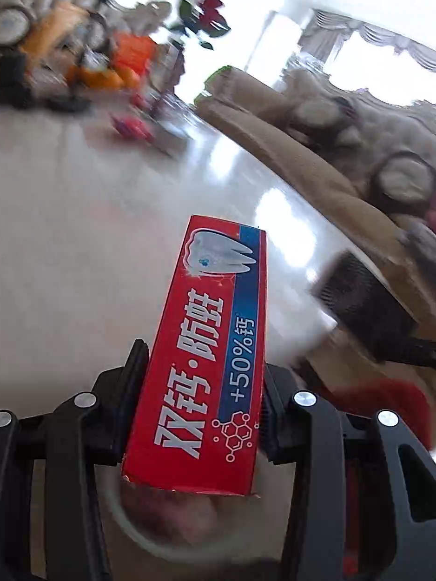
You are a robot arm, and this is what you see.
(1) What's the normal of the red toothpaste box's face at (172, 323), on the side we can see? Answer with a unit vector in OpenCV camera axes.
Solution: (0.13, -0.63, -0.76)
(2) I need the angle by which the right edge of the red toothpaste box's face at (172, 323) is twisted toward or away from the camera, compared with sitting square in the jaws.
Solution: away by 3 degrees
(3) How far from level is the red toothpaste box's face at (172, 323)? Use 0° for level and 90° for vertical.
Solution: 18 degrees
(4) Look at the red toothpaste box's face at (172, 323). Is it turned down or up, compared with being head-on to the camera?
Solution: up
